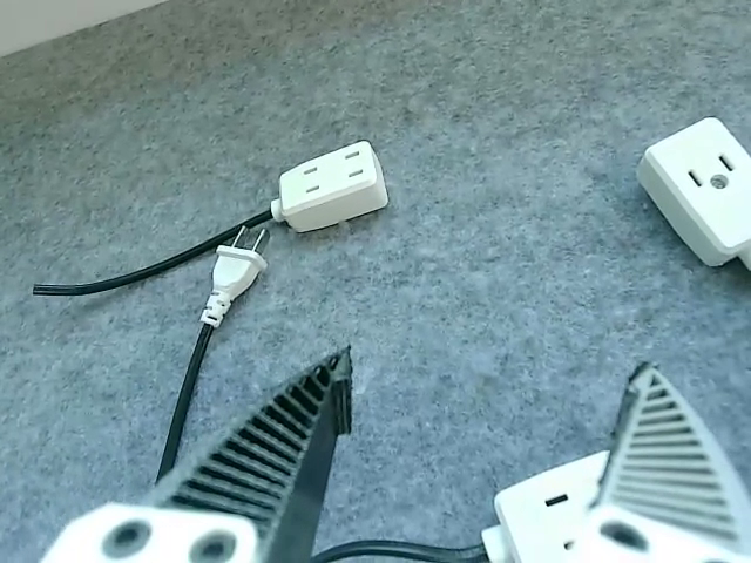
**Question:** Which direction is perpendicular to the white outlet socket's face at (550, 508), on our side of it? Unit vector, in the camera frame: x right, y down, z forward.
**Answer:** [-0.30, -0.49, -0.82]

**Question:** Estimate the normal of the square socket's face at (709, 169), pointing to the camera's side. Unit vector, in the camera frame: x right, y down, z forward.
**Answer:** [-0.25, -0.31, -0.92]

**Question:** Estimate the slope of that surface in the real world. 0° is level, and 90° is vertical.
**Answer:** 11°.

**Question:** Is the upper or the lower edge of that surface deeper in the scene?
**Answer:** The upper edge.

